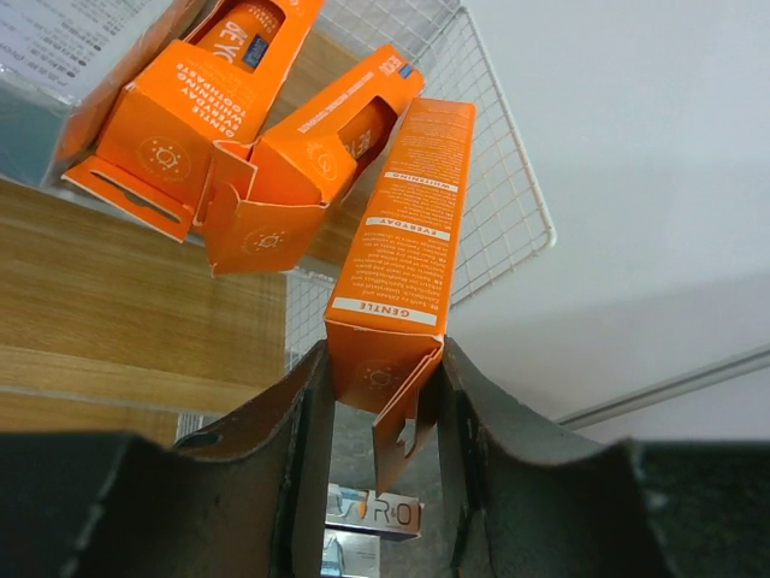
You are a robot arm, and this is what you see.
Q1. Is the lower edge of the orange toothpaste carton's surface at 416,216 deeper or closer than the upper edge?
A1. Closer

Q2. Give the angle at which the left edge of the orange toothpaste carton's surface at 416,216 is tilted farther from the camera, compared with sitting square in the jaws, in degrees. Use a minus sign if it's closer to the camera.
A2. -5

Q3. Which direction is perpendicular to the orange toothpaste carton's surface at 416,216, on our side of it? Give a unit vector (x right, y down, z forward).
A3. [0.06, -0.67, -0.74]

